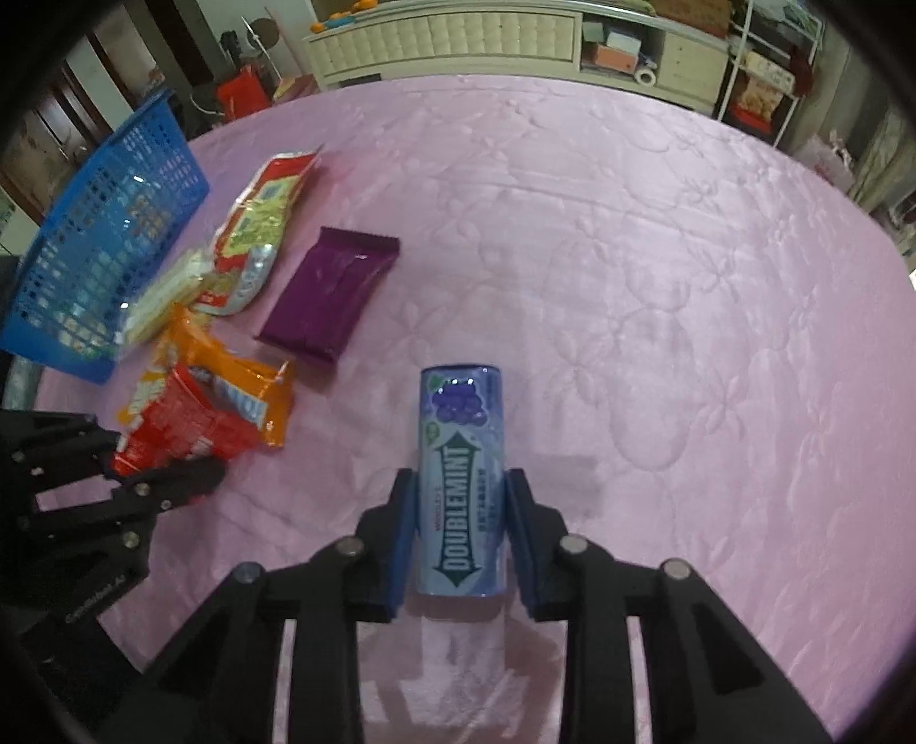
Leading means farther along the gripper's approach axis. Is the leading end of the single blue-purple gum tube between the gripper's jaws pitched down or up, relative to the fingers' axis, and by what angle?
59 degrees up.
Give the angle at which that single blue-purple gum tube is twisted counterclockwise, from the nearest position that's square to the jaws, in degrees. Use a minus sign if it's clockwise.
1
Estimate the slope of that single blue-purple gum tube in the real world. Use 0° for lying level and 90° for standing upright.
3 degrees.
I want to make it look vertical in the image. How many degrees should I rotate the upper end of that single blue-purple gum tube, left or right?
Turn it 1 degree right.
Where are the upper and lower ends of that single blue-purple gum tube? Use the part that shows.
(459, 364) and (463, 598)
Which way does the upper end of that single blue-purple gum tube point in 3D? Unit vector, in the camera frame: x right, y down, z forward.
[-0.02, -0.94, 0.33]
